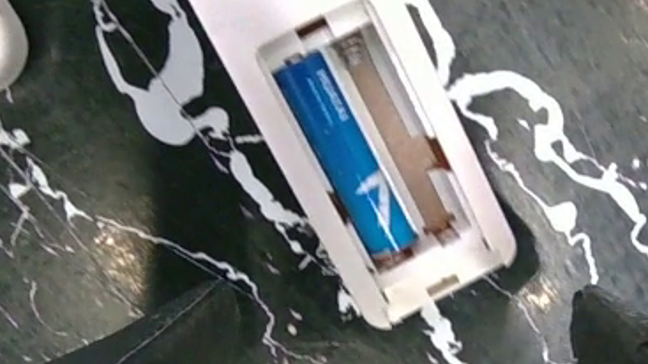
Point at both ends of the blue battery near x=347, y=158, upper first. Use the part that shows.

x=296, y=60 and x=397, y=253

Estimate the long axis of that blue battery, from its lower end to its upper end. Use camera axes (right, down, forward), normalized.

(-0.46, -0.86, -0.21)

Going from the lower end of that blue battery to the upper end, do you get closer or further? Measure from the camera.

Closer.

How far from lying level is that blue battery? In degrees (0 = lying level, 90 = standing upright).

2 degrees.

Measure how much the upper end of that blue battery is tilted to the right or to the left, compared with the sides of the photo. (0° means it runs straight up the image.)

Left by 28 degrees.

